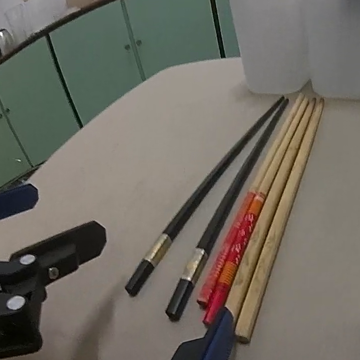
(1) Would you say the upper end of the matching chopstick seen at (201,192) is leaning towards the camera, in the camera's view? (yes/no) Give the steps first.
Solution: Ends: upper (283,97); lower (128,293)
Axis, lower to upper (right, down, forward): [0.55, -0.60, 0.58]
Result: no
